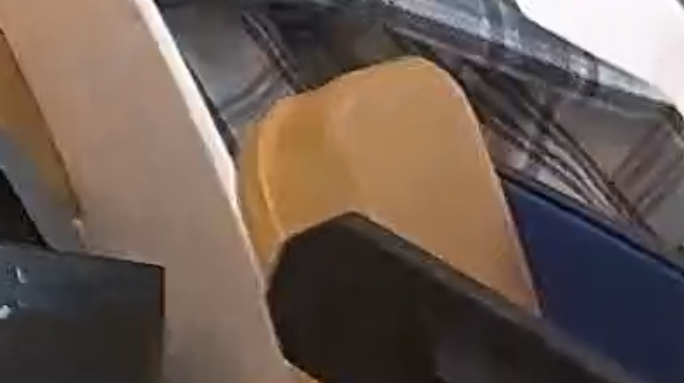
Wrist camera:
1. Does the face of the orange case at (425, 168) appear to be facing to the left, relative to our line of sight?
nope
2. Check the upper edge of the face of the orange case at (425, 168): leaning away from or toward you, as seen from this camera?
away
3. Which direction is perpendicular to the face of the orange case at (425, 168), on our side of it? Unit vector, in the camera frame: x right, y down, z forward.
(0.73, -0.30, -0.62)
